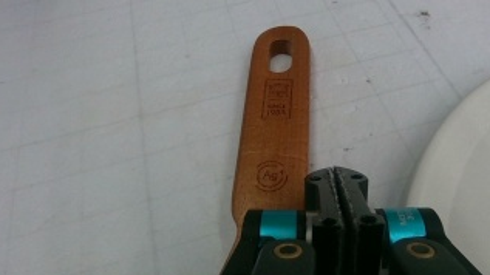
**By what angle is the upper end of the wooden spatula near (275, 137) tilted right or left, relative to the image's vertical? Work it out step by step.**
Ends: upper (286, 26); lower (264, 240)
Result: Right by 6°

